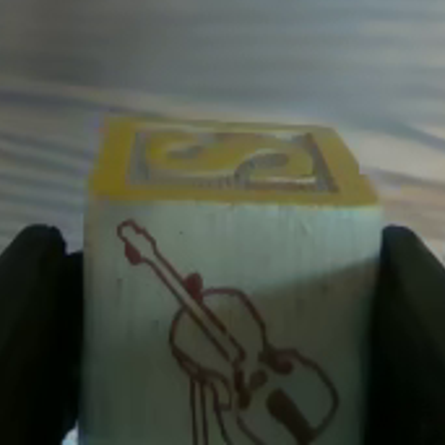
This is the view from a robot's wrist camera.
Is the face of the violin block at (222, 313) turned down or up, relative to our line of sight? Down
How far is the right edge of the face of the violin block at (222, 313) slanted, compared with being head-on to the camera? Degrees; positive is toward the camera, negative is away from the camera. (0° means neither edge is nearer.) -2
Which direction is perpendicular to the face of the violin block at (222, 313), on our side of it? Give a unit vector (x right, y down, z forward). (0.03, 0.32, -0.95)
